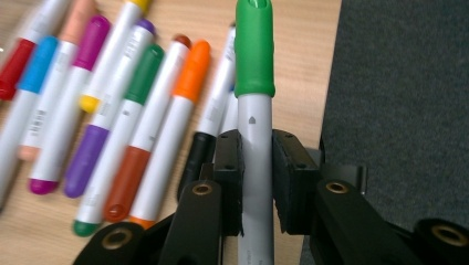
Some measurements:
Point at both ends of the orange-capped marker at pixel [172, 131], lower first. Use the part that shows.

[139, 226] and [204, 41]

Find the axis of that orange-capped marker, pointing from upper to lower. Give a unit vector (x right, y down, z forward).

x=-0.27, y=0.93, z=-0.23

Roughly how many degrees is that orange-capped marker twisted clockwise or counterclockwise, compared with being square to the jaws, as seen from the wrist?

clockwise by 18°

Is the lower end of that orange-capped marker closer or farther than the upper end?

closer

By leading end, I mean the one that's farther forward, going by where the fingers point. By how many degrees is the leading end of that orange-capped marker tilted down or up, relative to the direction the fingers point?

up by 58°

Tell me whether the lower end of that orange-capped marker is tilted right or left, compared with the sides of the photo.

left

